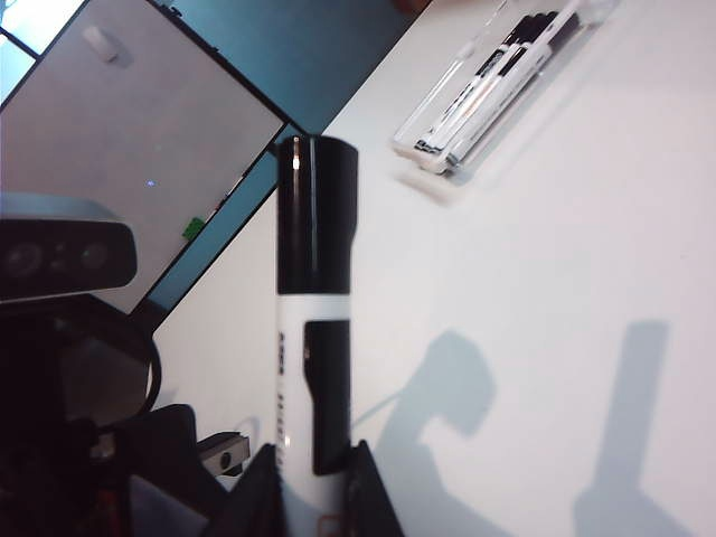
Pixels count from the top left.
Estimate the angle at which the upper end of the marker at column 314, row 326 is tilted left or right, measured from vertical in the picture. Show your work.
Ends: upper column 320, row 136; lower column 307, row 535
Result: 2° right
